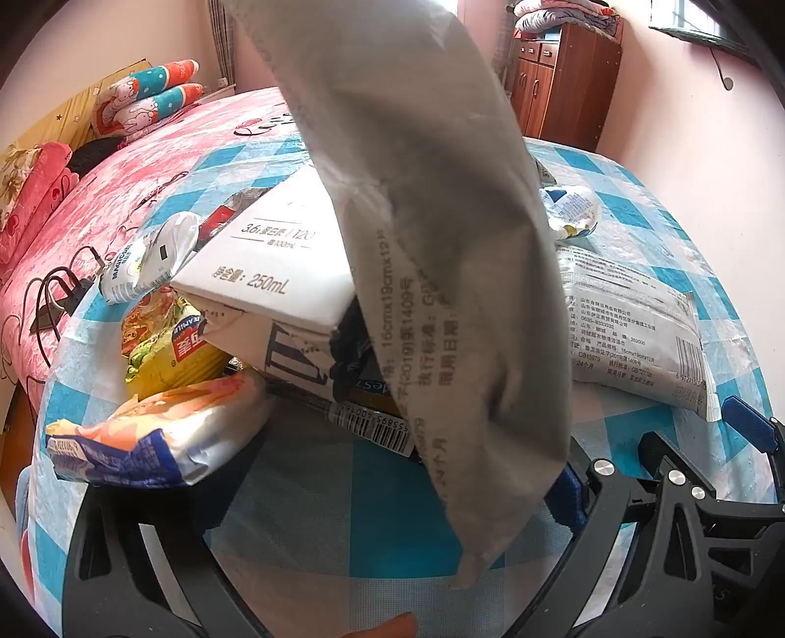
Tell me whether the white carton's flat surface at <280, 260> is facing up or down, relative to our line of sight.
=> Up.
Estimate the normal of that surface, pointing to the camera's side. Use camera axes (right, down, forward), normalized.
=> (-0.03, -0.63, -0.78)
